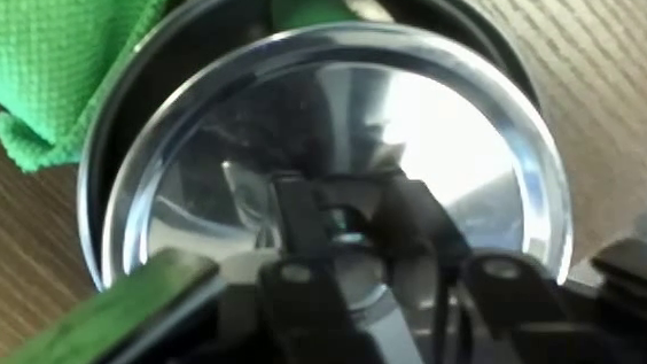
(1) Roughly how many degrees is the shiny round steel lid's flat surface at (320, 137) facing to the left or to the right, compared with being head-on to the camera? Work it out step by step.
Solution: Normal (right, down, forward): (0.15, 0.39, -0.91)
Result: 9 degrees right
